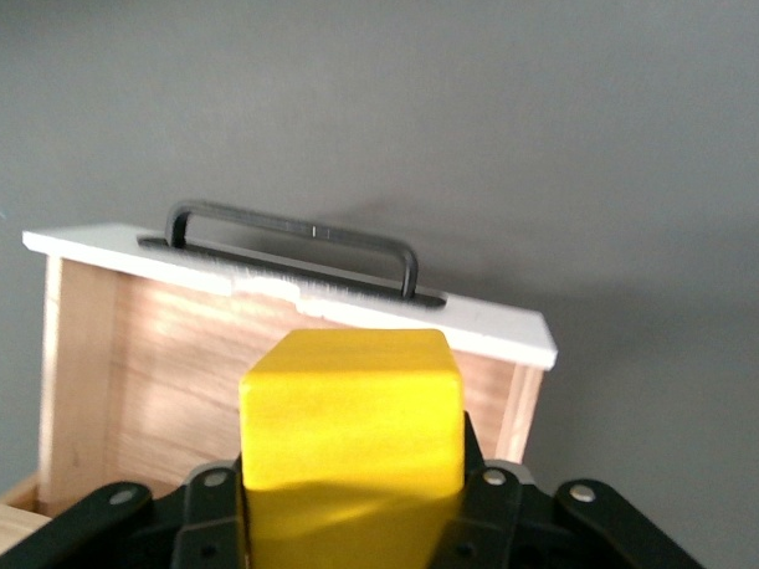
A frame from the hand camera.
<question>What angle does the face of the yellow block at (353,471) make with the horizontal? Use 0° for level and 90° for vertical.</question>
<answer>16 degrees</answer>
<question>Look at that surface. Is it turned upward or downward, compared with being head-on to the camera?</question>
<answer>down</answer>
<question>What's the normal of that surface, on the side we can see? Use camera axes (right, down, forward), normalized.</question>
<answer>[0.03, 0.10, -0.99]</answer>
